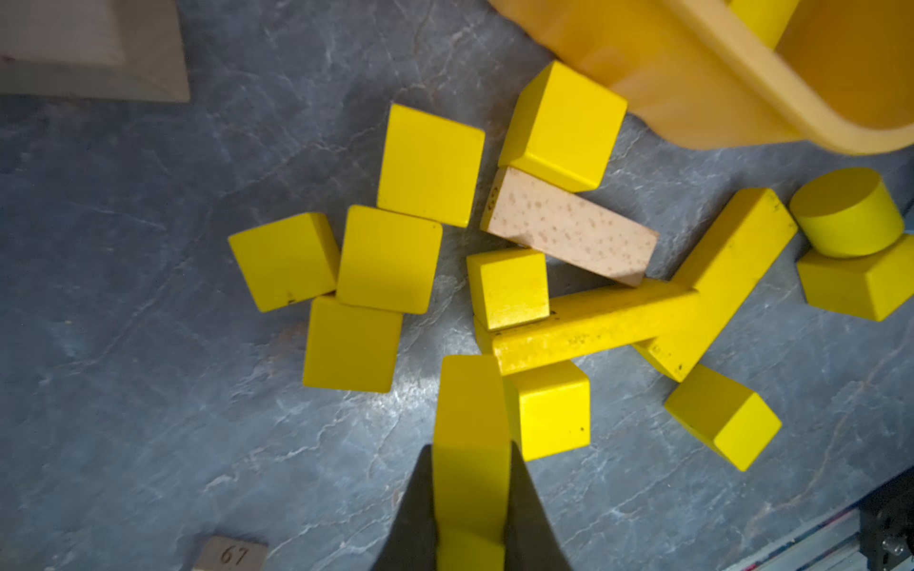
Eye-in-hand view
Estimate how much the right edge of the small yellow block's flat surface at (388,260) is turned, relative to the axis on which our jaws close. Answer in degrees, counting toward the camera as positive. -12
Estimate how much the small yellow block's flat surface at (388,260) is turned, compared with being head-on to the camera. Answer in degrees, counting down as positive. 10
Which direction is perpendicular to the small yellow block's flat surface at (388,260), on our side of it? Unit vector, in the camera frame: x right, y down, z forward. [0.19, 0.24, -0.95]
